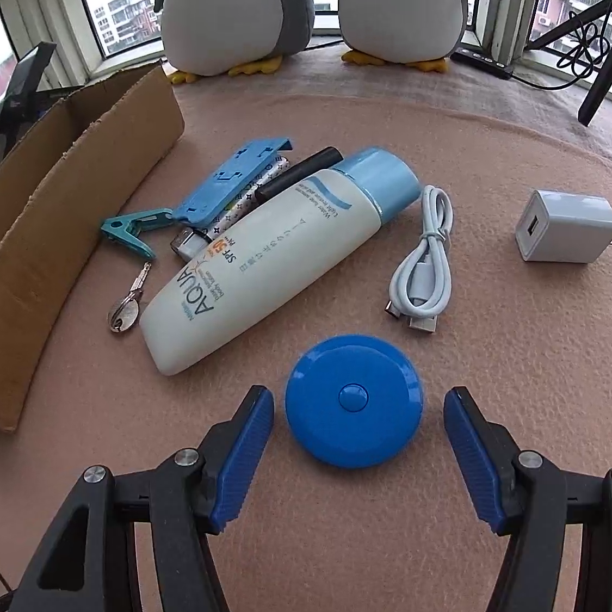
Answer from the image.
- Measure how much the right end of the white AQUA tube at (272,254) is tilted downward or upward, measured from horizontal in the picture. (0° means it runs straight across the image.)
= upward by 37°
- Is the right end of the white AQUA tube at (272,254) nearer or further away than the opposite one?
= further away
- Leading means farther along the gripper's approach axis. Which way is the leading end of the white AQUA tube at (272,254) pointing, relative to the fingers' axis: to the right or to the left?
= to the right
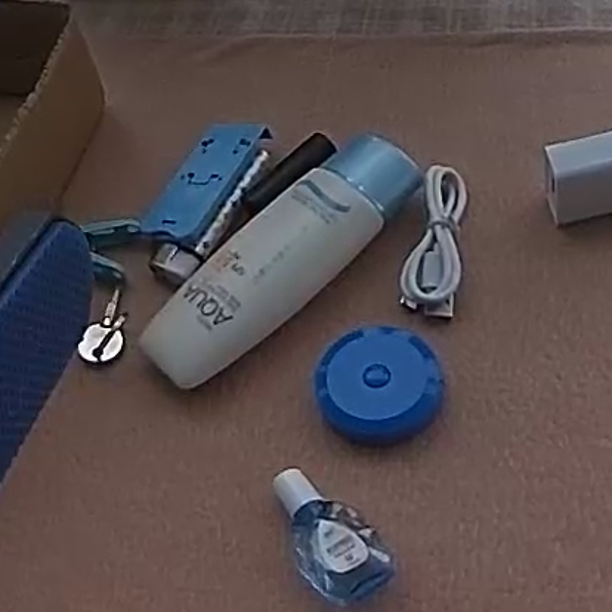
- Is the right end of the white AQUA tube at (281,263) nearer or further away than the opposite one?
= further away
